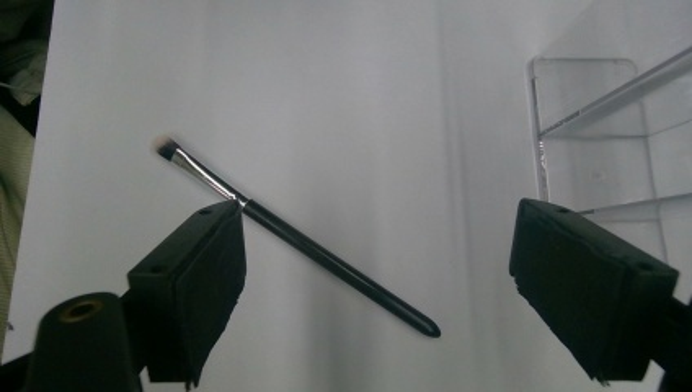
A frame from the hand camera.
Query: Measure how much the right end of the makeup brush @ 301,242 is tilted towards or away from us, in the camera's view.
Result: towards by 7°
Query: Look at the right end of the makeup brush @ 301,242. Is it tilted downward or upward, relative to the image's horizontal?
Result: down
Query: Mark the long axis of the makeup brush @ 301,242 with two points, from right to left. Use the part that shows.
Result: 439,336 and 159,145
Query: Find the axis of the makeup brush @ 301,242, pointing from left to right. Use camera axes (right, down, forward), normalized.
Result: [0.83, 0.55, -0.07]
